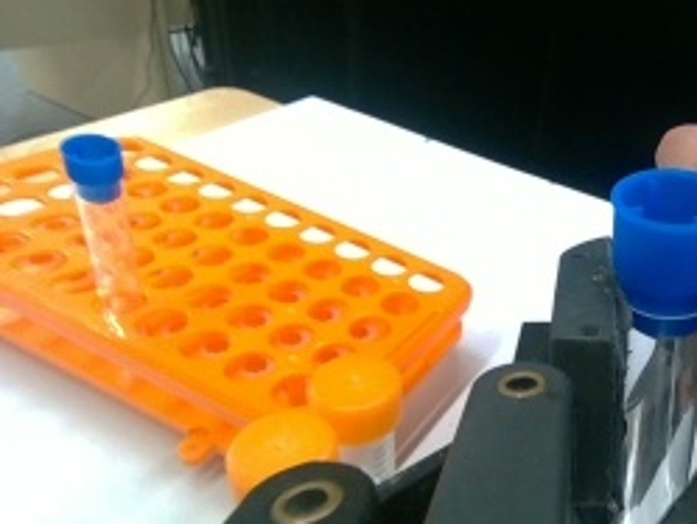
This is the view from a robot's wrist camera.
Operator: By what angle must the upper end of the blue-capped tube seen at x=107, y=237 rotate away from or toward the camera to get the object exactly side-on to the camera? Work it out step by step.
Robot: Ends: upper x=87, y=135; lower x=127, y=334
Axis, lower to upper (right, down, forward): x=0.11, y=-0.68, z=-0.72
Result: turn it 46° away from the camera
